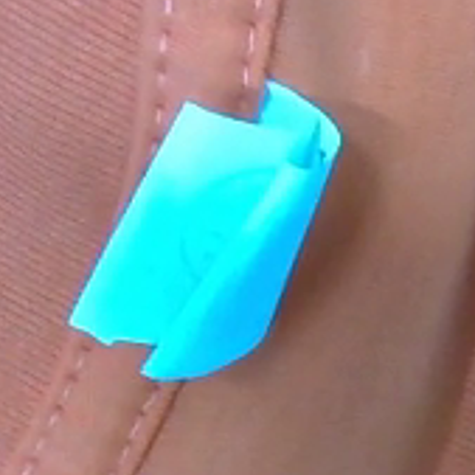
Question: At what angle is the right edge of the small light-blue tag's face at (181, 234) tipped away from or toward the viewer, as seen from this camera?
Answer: toward the viewer by 3 degrees

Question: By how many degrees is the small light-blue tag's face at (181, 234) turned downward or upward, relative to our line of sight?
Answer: downward by 19 degrees

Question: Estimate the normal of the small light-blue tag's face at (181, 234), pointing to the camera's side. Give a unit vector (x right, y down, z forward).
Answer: x=-0.02, y=0.32, z=-0.95

